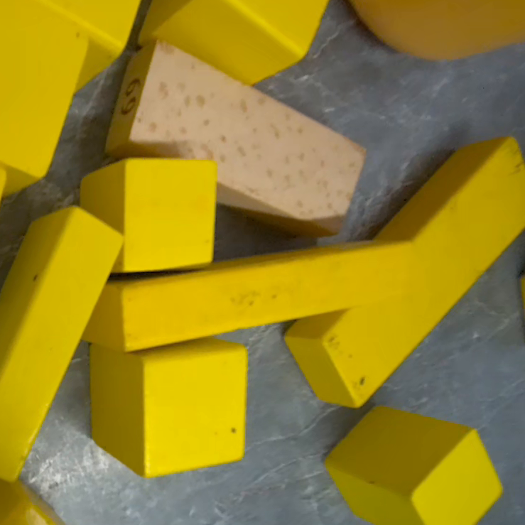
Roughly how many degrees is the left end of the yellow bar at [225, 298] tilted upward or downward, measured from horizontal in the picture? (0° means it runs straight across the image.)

11 degrees downward.

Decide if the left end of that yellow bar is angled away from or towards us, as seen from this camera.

Towards us.

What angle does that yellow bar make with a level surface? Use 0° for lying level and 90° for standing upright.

0 degrees.

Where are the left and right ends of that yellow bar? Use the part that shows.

[82, 325] and [415, 263]

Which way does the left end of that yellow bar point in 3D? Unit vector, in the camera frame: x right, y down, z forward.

x=-0.72, y=0.09, z=-0.69

